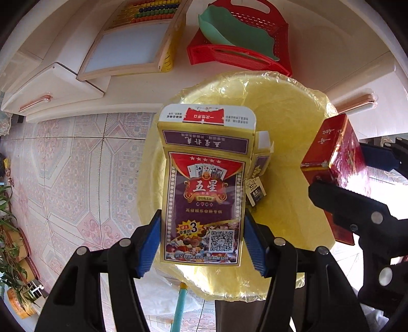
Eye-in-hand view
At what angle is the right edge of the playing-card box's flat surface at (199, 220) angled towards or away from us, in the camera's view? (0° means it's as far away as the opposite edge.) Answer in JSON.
{"direction": "towards", "degrees": 1}
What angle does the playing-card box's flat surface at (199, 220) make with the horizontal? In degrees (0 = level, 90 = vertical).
13°.
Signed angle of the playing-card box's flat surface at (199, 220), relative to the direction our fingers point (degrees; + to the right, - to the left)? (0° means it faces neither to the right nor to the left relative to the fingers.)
-1
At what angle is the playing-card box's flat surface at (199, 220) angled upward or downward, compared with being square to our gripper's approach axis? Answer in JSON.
{"direction": "up", "degrees": 26}
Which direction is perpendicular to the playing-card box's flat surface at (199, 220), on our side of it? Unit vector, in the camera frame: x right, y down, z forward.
(0.00, -0.22, -0.98)
